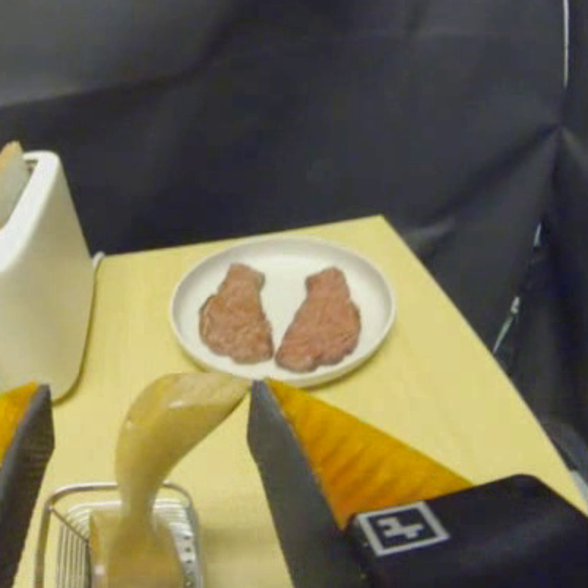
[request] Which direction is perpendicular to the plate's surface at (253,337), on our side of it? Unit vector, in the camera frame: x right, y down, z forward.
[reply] x=-0.02, y=-0.74, z=-0.67
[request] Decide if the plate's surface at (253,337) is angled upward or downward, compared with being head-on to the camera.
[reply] Up
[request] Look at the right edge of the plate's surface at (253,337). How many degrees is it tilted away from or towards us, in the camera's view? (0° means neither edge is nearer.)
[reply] Towards by 4°
